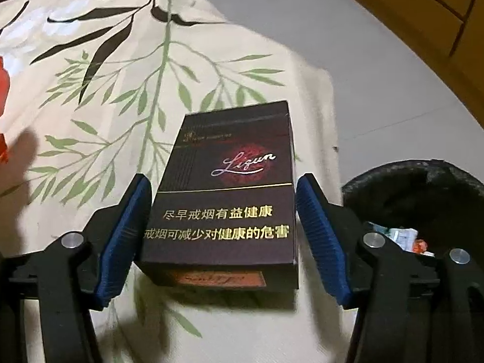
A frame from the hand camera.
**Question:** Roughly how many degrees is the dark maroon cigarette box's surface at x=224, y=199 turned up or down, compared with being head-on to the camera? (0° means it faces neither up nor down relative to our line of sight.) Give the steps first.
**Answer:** Normal (right, down, forward): [-0.17, -0.67, -0.73]
Result: 40° up

